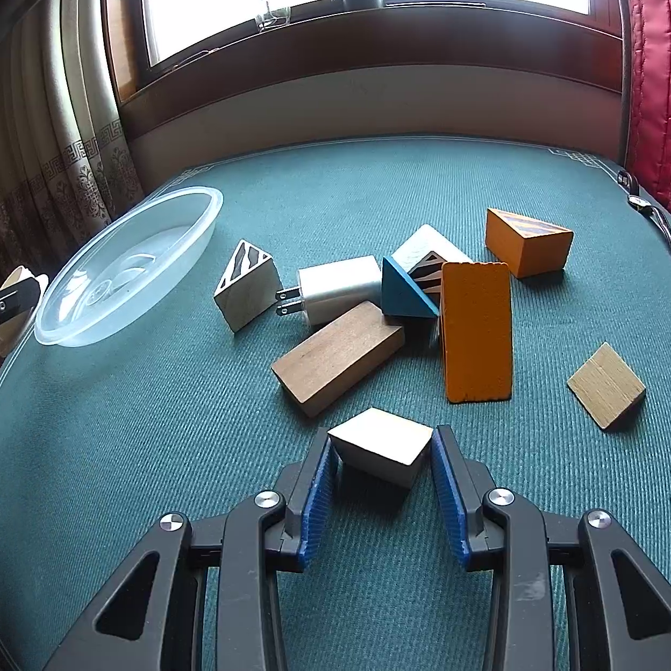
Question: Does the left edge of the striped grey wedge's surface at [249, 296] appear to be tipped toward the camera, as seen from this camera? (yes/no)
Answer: Yes.

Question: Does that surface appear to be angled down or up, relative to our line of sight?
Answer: Down.

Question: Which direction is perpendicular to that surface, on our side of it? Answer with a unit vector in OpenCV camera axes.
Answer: (0.65, 0.45, -0.61)

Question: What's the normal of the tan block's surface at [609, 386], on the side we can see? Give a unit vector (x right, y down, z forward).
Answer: (-0.77, -0.27, -0.57)

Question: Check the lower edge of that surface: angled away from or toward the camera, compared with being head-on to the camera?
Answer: Toward the camera.

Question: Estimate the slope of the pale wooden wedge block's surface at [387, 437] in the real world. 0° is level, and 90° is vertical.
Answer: 32 deg.

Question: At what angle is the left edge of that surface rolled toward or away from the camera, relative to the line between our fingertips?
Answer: Toward the camera by 5 deg.

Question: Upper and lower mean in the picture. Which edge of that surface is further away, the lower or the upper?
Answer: The upper edge.

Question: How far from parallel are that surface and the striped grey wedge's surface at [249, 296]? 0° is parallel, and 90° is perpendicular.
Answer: 77 deg.

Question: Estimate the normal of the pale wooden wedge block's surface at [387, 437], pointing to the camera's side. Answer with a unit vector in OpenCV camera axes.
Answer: (0.03, -0.95, -0.30)

